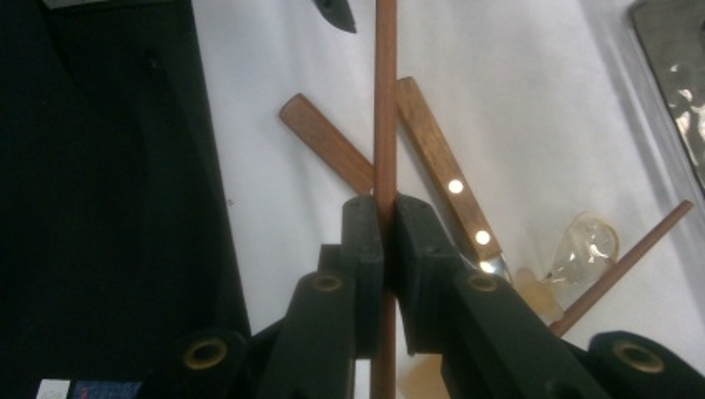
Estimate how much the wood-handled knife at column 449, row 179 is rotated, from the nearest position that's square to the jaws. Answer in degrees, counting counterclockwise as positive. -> 29
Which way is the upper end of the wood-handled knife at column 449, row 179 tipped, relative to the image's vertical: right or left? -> Left
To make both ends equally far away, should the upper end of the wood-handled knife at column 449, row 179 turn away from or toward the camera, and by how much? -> Turn it 5 degrees toward the camera
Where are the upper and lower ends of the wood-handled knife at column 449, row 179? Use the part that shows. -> column 397, row 82 and column 504, row 282
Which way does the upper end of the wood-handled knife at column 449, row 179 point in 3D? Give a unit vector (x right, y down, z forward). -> (-0.43, -0.89, 0.15)
